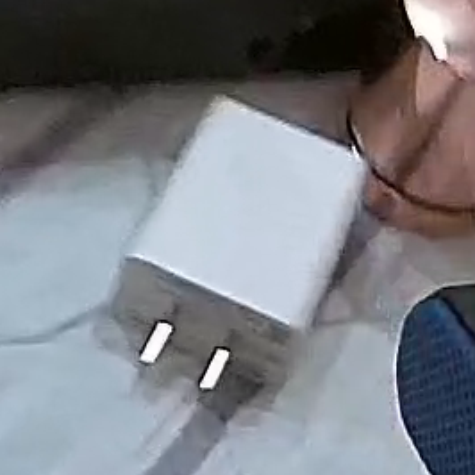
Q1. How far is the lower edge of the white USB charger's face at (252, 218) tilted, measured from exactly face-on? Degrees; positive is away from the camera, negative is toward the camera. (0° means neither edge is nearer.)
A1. -37

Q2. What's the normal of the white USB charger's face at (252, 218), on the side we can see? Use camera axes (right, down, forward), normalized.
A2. [0.25, -0.57, -0.78]

